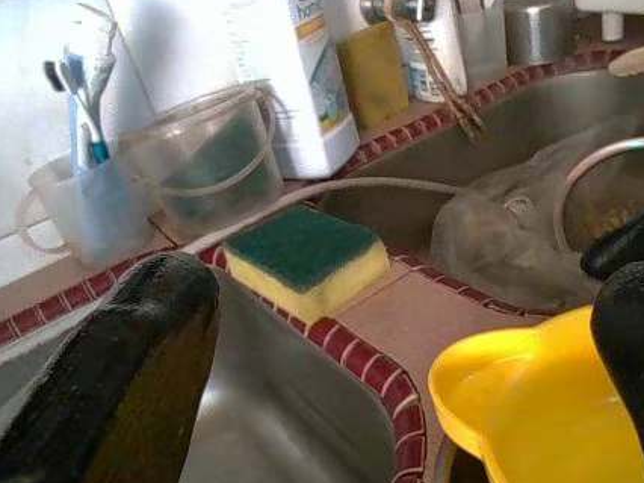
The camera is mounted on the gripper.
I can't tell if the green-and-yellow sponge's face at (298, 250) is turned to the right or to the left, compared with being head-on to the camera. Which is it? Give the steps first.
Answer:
Normal (right, down, forward): x=-0.22, y=-0.82, z=-0.53
Result: To the left.
